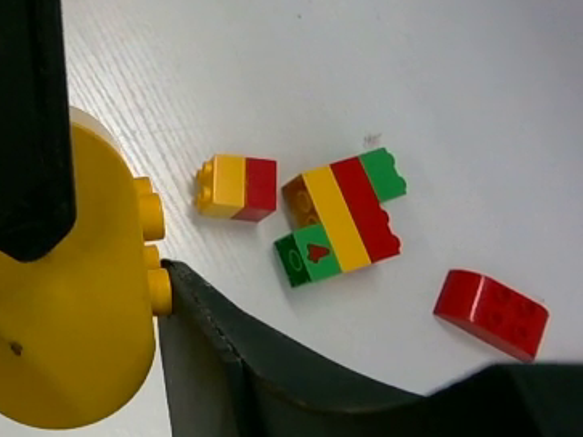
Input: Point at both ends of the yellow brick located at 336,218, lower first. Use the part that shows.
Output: 358,268 and 314,169
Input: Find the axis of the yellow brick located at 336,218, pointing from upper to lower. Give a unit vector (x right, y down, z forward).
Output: (0.37, 0.93, -0.08)
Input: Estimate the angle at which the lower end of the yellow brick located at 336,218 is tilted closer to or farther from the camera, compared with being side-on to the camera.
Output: 3° closer
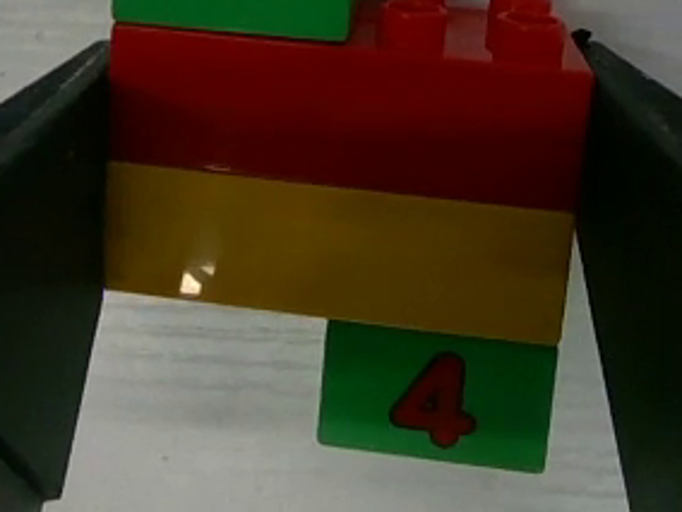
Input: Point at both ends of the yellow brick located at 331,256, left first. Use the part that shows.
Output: 98,218 and 569,292
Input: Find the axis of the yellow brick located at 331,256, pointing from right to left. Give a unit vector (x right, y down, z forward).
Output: (-0.99, -0.15, 0.03)
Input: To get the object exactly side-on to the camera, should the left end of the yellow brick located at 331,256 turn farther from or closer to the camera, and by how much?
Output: turn it 2° closer to the camera
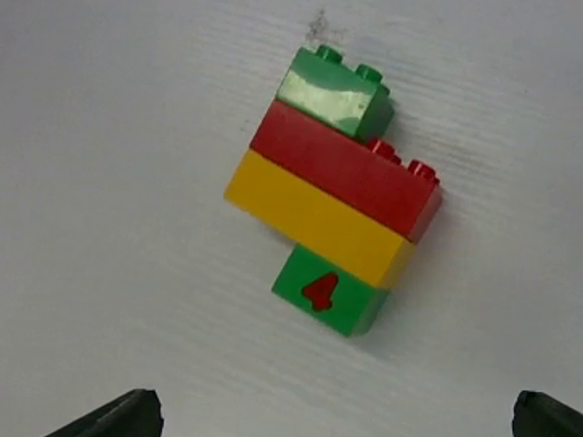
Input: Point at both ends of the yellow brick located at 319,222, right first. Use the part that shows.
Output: 401,271 and 236,172
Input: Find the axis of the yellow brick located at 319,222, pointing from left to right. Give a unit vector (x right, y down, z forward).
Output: (0.81, 0.49, -0.33)
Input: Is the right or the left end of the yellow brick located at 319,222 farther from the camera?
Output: left
